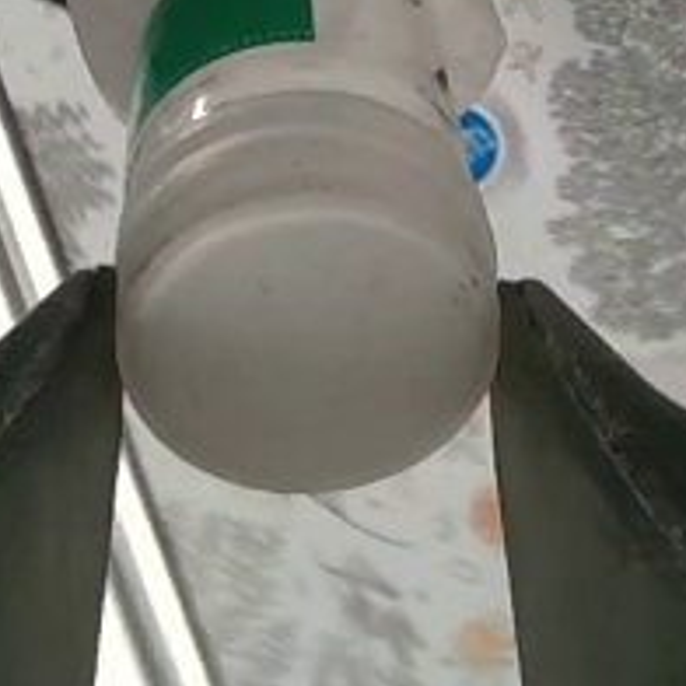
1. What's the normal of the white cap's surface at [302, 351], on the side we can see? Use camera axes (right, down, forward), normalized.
[0.05, 0.58, -0.81]
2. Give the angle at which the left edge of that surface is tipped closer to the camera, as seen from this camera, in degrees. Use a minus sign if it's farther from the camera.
2
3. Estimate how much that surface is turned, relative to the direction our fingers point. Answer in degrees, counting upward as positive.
23
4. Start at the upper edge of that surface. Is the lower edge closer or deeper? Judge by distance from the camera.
Deeper
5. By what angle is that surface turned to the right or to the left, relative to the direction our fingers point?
Right by 3°
